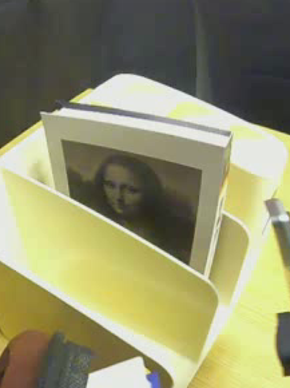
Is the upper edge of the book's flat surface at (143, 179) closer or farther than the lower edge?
closer
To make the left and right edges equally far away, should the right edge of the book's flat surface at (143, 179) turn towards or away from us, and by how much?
turn it 31° away from us
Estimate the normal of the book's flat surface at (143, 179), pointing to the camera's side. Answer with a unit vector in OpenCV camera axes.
[-0.46, 0.49, -0.74]
